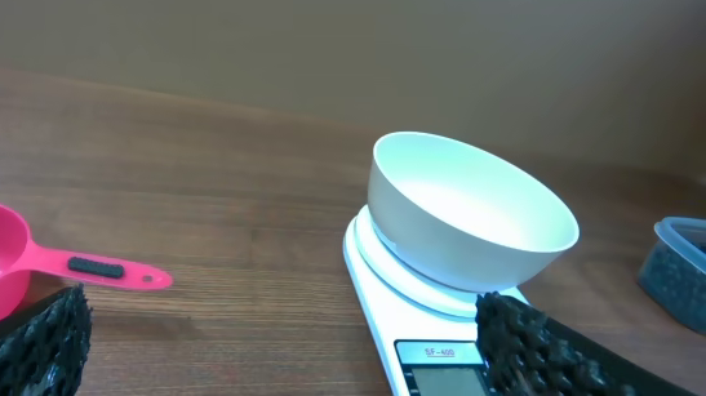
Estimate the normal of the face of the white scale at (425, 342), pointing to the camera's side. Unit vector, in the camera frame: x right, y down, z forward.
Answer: (0.30, -0.75, -0.58)
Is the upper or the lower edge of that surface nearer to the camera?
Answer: lower
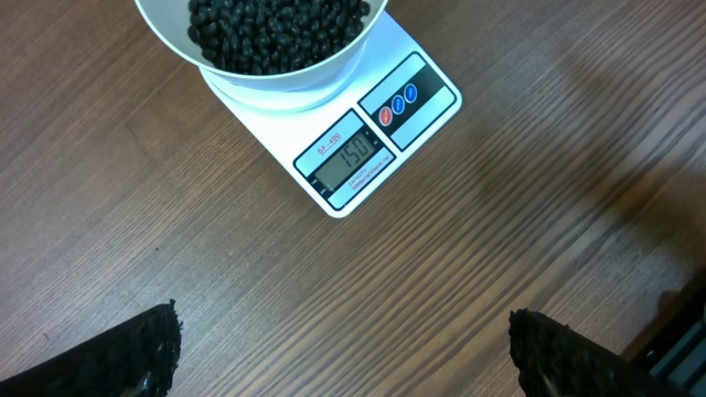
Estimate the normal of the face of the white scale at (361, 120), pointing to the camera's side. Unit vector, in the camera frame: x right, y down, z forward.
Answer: (0.09, 0.00, -1.00)
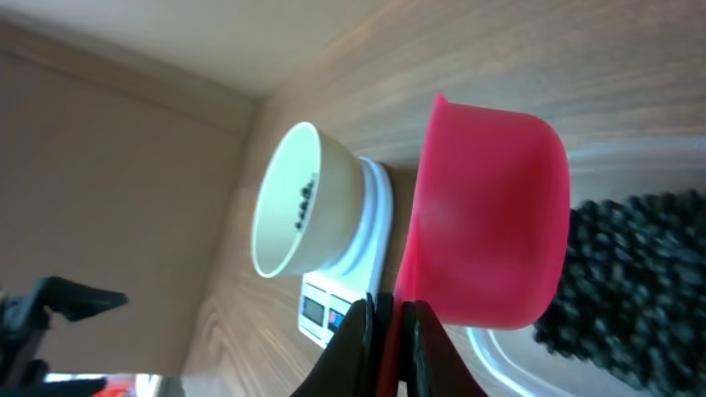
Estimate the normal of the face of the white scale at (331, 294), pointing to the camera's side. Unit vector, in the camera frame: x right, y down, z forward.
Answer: (-0.87, -0.13, -0.48)
